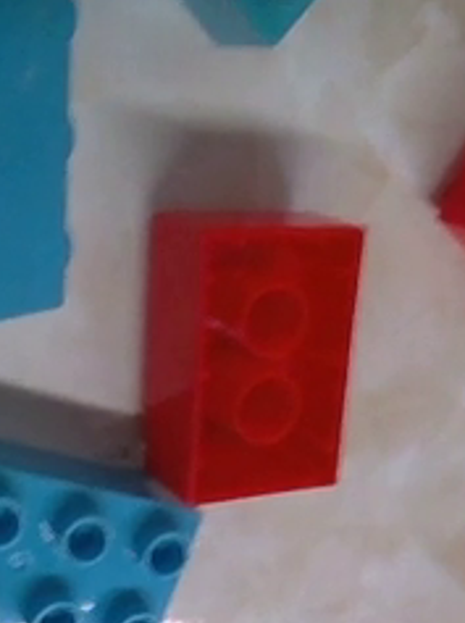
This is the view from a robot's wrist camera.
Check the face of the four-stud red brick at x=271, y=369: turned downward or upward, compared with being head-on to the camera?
Down.
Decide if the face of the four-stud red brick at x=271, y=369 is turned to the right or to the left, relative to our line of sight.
Right.
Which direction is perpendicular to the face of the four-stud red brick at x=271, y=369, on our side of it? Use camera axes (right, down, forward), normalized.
(0.41, 0.20, -0.89)
